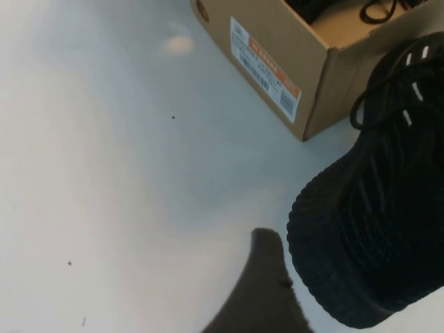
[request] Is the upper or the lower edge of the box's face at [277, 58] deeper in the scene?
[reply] the lower edge
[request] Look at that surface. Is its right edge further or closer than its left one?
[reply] closer
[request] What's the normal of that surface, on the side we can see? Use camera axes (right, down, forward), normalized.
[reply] [-0.83, 0.50, -0.25]
